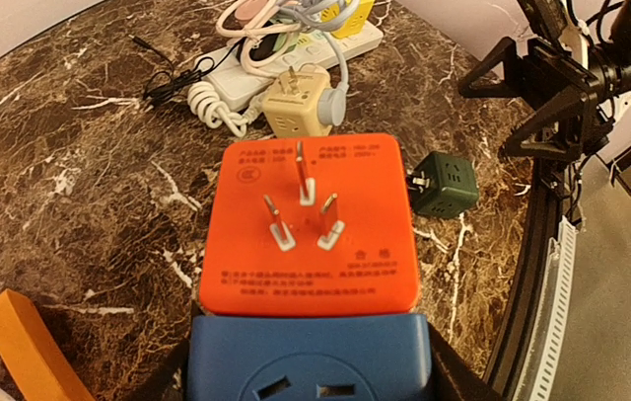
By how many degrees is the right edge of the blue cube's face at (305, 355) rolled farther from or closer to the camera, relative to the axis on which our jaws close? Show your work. Normal (right, down, forward): [-0.06, -0.52, -0.85]
Line between the fingertips: [1.00, -0.02, 0.01]
Result: 3° closer to the camera
